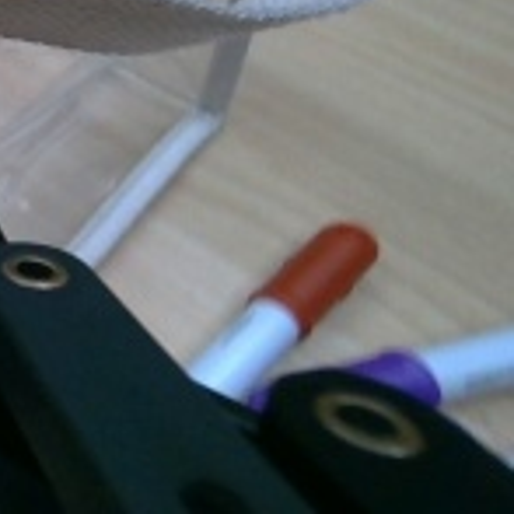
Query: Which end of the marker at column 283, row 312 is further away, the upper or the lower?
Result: Upper
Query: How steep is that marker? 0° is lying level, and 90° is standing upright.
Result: 0 deg
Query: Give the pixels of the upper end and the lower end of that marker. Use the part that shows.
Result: column 362, row 229 and column 207, row 391
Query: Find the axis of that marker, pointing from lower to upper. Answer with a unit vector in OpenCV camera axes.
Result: (0.52, -0.58, 0.63)
